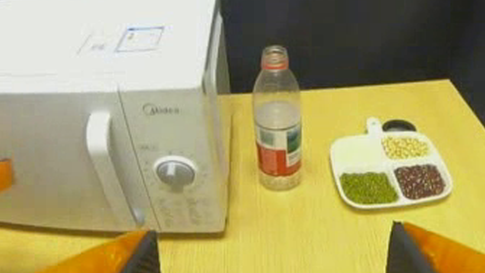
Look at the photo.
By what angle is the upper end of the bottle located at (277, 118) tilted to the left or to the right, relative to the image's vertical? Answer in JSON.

{"direction": "left", "degrees": 3}

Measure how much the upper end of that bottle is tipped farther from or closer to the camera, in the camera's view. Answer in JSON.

{"direction": "closer", "degrees": 28}

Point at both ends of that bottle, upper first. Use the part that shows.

(273, 46) and (281, 190)

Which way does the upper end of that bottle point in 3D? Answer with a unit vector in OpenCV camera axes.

x=-0.07, y=-0.87, z=-0.49

